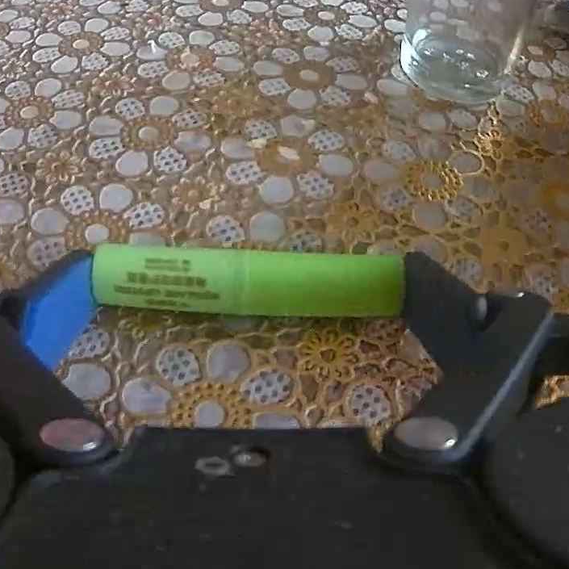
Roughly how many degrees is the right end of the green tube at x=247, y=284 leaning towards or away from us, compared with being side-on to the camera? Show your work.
Ends: right x=403, y=287; left x=91, y=273
Axis, left to right (right, down, forward): (1.00, 0.04, 0.00)
Result: Towards by 4°

